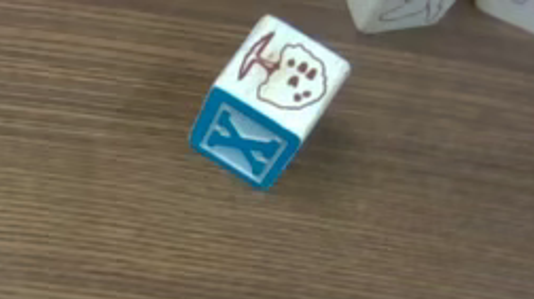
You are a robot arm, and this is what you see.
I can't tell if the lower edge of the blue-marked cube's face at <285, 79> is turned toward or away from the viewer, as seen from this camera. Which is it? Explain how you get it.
Normal (right, down, forward): [0.33, -0.49, -0.81]
Result: Toward
